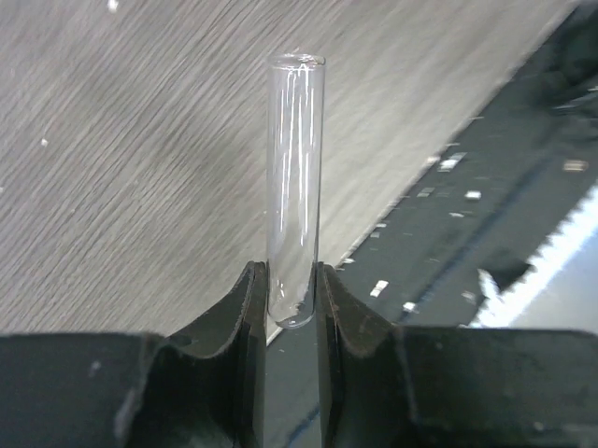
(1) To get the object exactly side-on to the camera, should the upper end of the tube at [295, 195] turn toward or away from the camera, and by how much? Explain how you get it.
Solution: Ends: upper [297, 54]; lower [292, 329]
Axis, lower to upper (right, down, forward): (0.02, -0.97, -0.24)
Result: Turn it away from the camera by 11°
